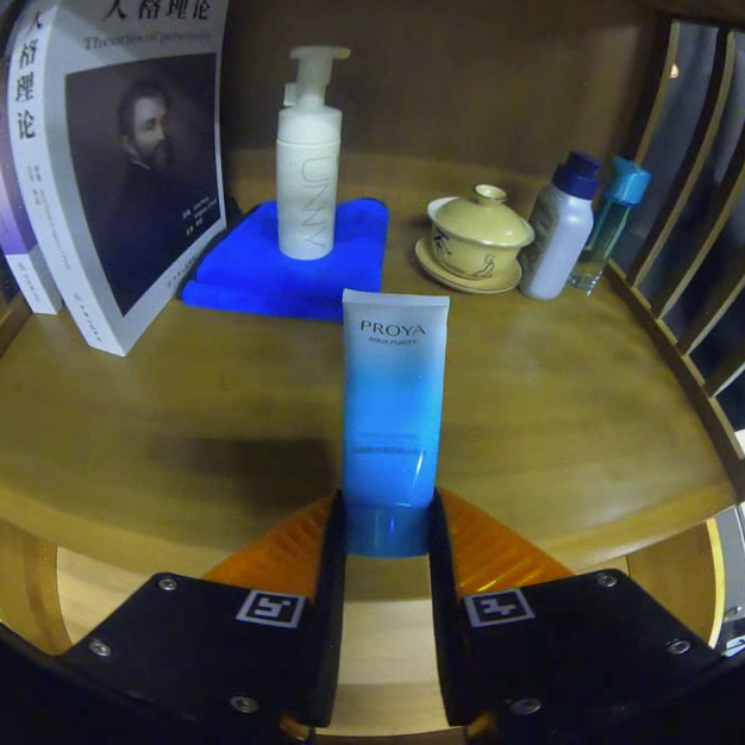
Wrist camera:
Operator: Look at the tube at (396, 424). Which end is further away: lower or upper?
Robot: Lower.
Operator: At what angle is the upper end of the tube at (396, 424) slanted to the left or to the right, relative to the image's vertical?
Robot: 2° right.
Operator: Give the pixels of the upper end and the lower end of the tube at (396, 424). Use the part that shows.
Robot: (400, 291) and (389, 557)
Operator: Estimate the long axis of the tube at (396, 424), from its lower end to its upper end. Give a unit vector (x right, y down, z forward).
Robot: [0.02, -0.99, -0.14]
